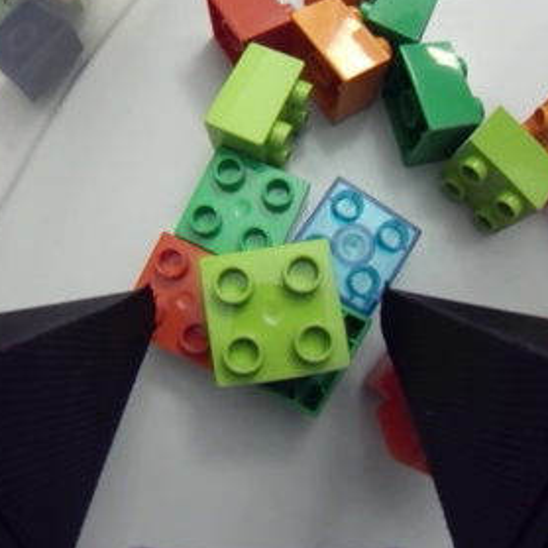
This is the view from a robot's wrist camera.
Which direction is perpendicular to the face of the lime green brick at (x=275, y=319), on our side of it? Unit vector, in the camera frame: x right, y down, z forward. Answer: x=0.02, y=-0.13, z=-0.99
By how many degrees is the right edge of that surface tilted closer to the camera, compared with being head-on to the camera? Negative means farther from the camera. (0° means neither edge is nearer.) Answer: -1
